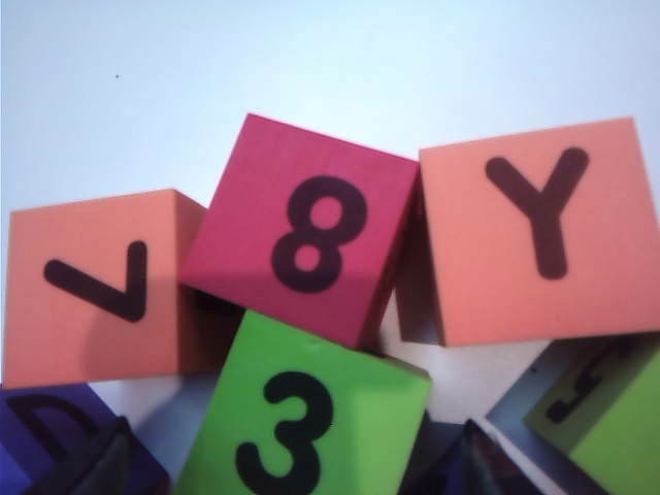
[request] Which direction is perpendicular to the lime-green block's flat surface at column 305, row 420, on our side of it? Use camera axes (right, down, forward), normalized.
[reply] (-0.18, -0.19, -0.96)
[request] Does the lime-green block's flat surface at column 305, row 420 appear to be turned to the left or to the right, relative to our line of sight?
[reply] left
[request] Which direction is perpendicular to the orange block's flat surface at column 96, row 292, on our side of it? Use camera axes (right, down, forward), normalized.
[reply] (-0.17, -0.19, -0.97)
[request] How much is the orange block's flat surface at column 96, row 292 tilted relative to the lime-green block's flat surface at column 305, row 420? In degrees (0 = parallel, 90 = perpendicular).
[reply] 1°
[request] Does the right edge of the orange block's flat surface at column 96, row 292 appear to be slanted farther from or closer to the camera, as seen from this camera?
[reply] closer
